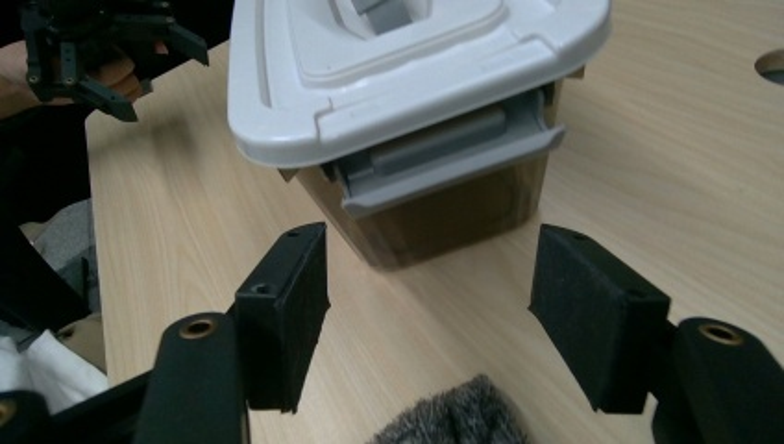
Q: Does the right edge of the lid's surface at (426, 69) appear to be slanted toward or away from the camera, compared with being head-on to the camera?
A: toward
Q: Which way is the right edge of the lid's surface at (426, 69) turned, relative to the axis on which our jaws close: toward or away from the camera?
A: toward
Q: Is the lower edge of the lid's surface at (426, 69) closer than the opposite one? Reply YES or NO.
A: YES
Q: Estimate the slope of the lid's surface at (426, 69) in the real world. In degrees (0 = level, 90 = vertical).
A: 3 degrees
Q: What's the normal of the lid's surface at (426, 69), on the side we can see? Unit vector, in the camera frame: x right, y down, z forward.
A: x=-0.23, y=-0.57, z=-0.79
